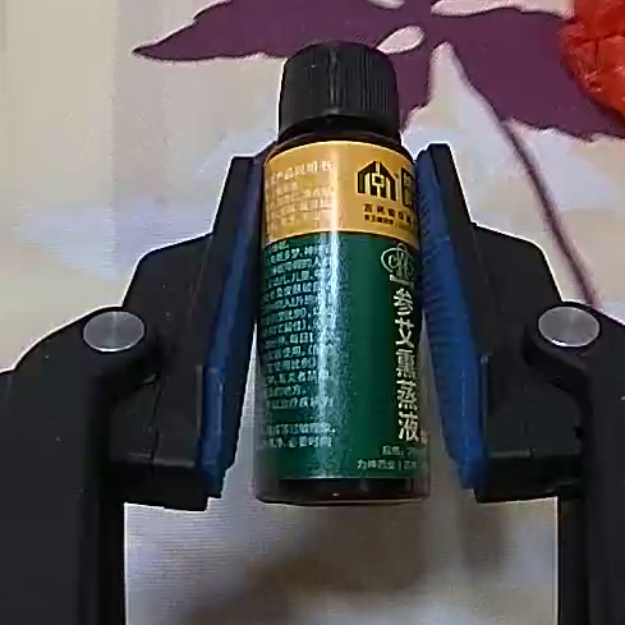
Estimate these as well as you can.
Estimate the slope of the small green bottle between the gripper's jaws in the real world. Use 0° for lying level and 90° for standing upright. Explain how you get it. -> Ends: upper [337, 42]; lower [344, 502]
Axis, lower to upper (right, down, forward): x=0.00, y=-0.98, z=0.21
Up: x=-0.01, y=-0.37, z=-0.93
Result: 10 deg
